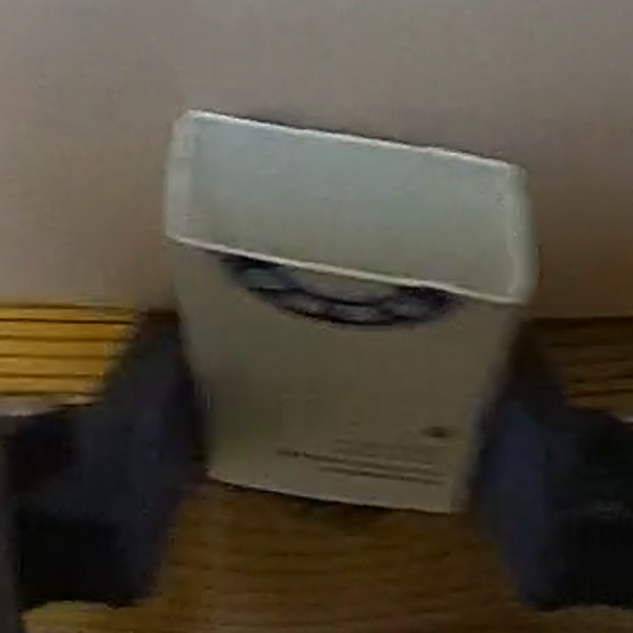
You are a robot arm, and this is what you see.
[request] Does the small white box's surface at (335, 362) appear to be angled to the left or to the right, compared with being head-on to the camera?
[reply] to the left
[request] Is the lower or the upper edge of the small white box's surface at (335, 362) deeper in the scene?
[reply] the lower edge
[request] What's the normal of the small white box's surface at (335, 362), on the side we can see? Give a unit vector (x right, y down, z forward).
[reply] x=-0.20, y=0.80, z=-0.57
